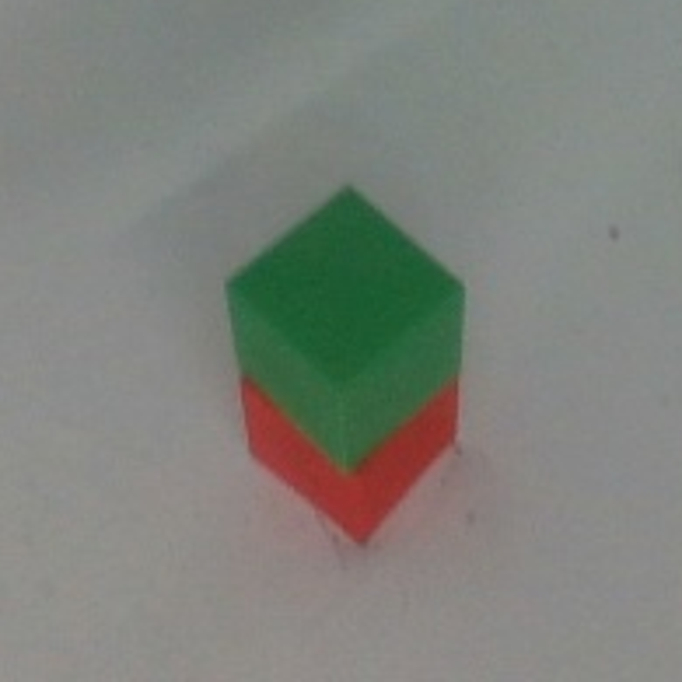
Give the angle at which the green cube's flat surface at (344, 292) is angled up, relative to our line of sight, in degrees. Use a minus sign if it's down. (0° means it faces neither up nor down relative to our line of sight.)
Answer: 28
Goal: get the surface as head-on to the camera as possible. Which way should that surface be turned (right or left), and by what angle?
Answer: turn it 2 deg right
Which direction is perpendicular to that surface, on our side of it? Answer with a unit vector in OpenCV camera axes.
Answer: [-0.03, -0.45, -0.89]
